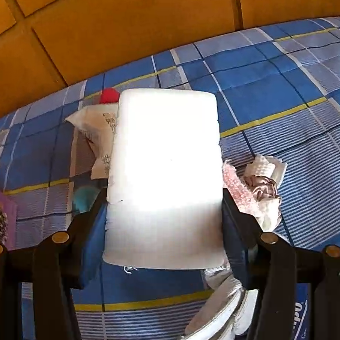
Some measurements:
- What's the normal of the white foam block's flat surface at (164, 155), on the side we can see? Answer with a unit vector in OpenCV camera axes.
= x=0.06, y=-0.32, z=-0.94
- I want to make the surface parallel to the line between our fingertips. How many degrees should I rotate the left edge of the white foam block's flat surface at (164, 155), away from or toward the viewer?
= Turn it 2° away from the viewer
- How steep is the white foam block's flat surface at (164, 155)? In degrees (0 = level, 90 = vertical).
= 21°
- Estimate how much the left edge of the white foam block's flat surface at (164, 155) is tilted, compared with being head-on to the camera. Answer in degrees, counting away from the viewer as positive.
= -2
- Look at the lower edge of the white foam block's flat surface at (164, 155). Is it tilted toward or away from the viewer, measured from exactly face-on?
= Toward
